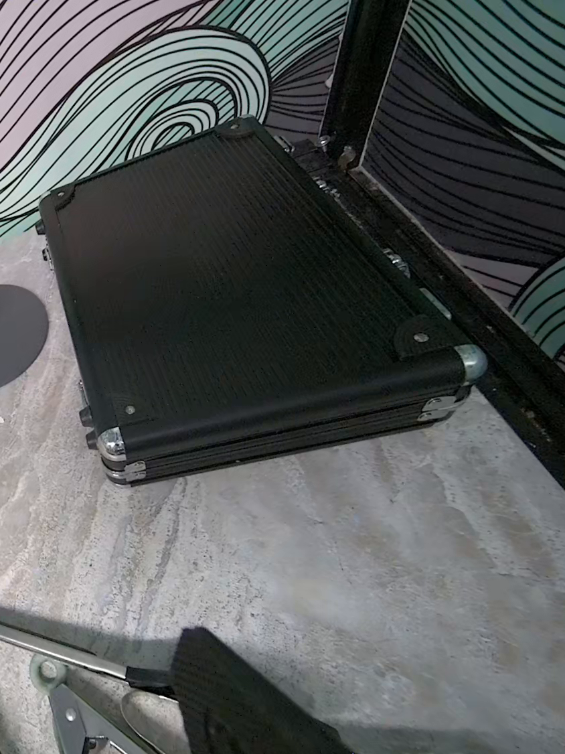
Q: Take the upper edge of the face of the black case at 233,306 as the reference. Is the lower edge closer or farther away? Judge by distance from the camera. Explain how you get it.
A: Normal (right, down, forward): (0.15, -0.59, -0.79)
Result: Closer
